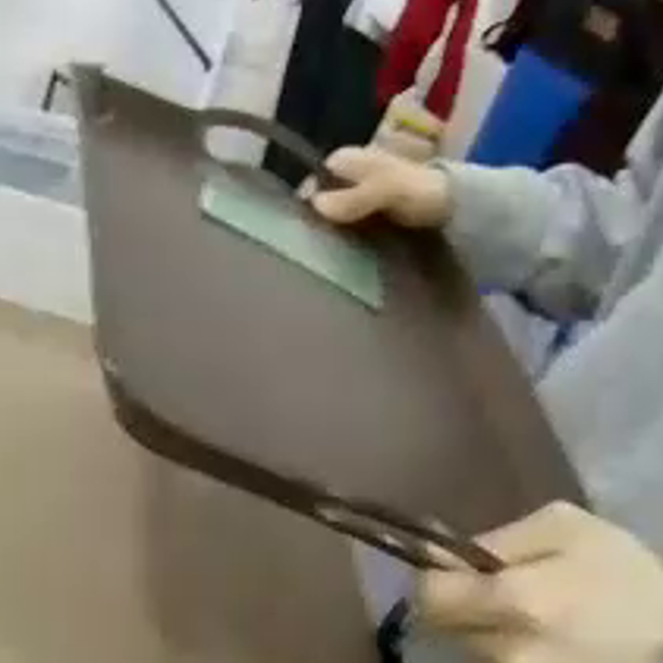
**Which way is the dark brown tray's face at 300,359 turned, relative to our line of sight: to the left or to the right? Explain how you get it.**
Normal (right, down, forward): x=0.53, y=-0.76, z=-0.37
Result: Right

